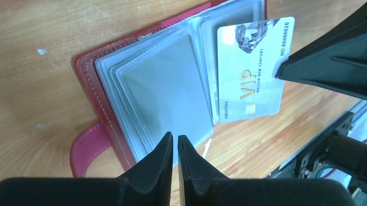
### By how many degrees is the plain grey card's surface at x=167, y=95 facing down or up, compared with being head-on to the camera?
down by 21°

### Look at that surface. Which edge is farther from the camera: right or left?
right

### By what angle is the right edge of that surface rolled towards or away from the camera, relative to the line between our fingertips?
away by 36°

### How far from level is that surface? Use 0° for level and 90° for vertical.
1°

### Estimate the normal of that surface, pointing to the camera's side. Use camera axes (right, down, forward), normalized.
x=0.60, y=0.32, z=-0.73

